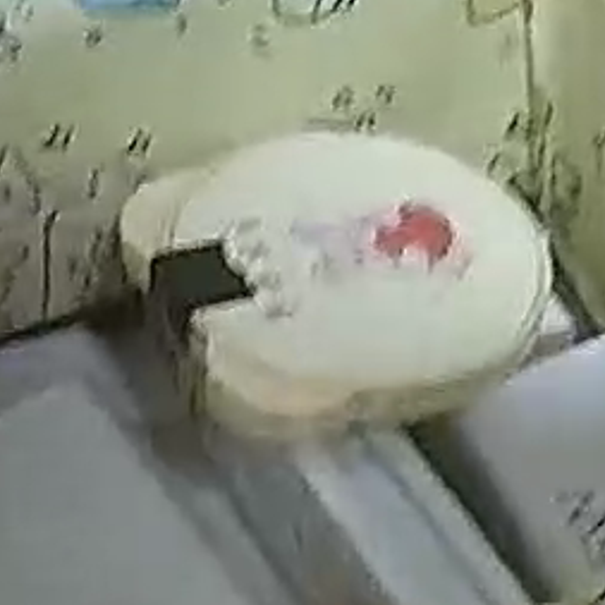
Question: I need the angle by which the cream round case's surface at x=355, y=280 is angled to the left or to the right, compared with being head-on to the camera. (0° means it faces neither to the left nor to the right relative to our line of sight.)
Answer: right by 8 degrees

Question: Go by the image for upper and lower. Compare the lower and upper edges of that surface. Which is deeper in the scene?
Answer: upper

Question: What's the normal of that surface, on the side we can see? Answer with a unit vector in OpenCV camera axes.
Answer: [0.07, -0.69, -0.72]

